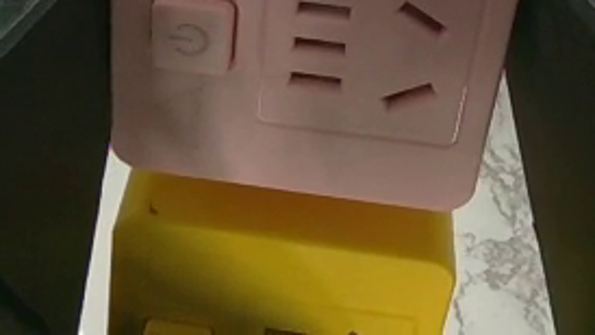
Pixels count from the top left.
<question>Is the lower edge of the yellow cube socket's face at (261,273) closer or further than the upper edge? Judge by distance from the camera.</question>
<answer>Further</answer>
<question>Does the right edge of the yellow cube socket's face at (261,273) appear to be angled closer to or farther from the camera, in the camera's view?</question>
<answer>Closer</answer>
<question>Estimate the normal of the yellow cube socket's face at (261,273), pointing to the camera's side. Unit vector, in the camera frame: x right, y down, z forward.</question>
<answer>[-0.09, 0.65, -0.75]</answer>
